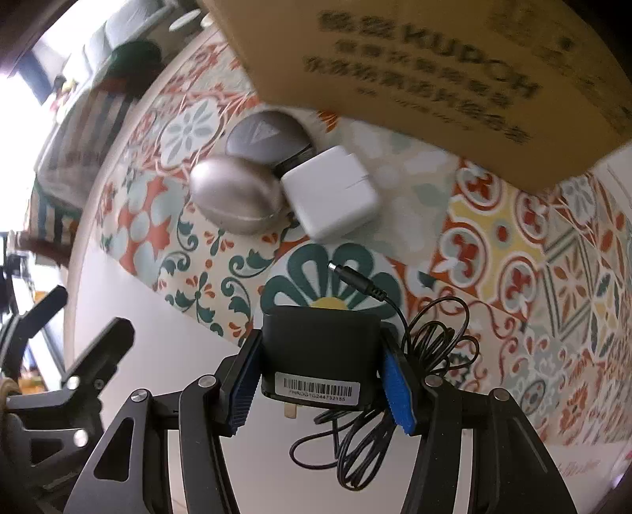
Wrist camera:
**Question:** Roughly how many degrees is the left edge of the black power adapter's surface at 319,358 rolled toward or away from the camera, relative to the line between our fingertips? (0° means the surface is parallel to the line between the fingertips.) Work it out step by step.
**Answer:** Normal (right, down, forward): [-0.17, -0.22, -0.96]
Line between the fingertips: [1.00, 0.00, -0.01]
Result: 9 degrees away from the camera.

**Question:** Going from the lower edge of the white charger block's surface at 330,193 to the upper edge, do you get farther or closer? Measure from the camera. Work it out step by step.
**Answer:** Normal (right, down, forward): [-0.15, -0.09, -0.98]
Result: Farther.

